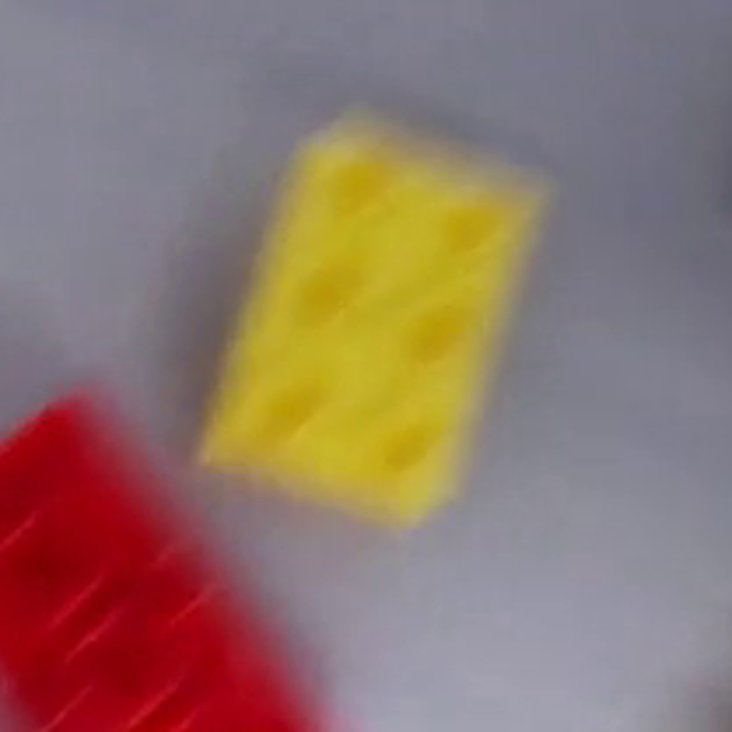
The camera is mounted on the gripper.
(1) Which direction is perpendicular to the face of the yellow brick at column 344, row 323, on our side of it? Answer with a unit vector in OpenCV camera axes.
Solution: [0.22, -0.20, -0.96]
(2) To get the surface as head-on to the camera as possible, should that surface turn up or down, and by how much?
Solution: Turn it 13° down.
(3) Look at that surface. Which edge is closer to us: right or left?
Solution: The left edge.
